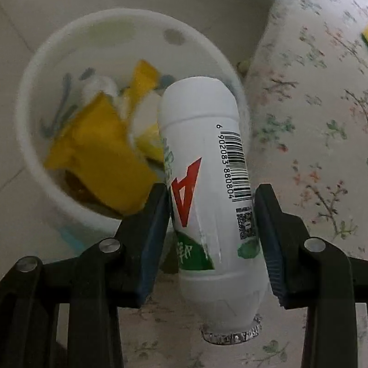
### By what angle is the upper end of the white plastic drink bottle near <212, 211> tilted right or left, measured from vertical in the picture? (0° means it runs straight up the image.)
10° left

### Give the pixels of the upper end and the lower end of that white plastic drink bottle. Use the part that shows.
<191, 76> and <236, 343>

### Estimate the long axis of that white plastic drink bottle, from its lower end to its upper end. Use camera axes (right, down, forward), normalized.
[-0.14, -0.98, 0.10]

